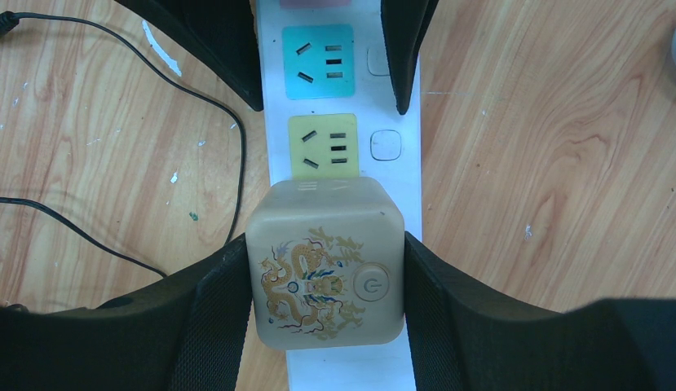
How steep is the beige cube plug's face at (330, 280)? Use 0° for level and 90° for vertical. 2°
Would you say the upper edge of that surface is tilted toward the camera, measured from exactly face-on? yes
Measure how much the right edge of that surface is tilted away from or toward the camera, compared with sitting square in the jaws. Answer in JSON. {"direction": "away", "degrees": 3}
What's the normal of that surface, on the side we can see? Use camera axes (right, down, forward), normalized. (0.03, 0.20, -0.98)
